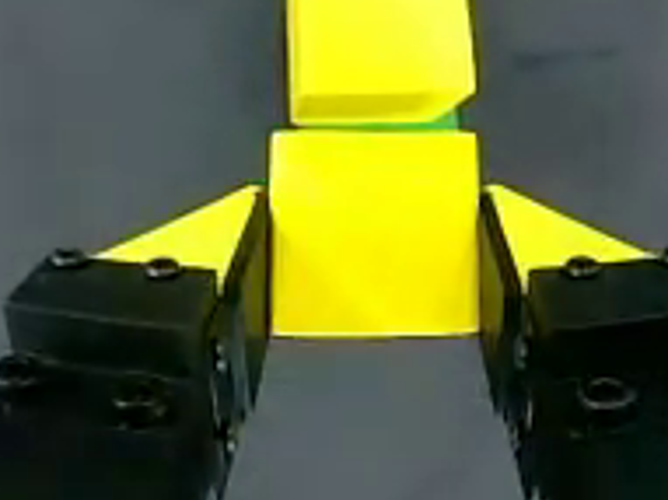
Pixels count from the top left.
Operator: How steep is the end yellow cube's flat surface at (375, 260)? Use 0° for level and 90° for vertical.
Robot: 9°.
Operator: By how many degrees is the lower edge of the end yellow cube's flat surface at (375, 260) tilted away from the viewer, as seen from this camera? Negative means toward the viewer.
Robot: 7
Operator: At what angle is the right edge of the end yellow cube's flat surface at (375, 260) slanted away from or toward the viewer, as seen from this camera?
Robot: 4° away.
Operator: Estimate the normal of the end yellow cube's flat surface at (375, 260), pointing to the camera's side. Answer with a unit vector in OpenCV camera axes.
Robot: x=0.01, y=0.10, z=-0.99
